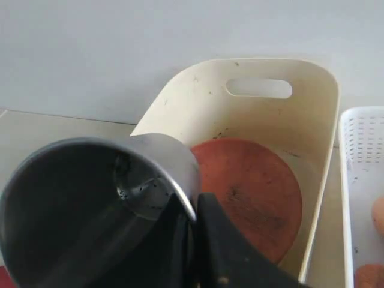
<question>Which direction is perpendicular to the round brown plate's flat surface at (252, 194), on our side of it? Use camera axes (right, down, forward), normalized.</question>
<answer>[-0.38, -0.57, -0.73]</answer>
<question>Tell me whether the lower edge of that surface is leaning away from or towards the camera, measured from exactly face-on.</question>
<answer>towards</answer>
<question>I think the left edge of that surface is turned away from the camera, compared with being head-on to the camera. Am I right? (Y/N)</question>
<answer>Y</answer>
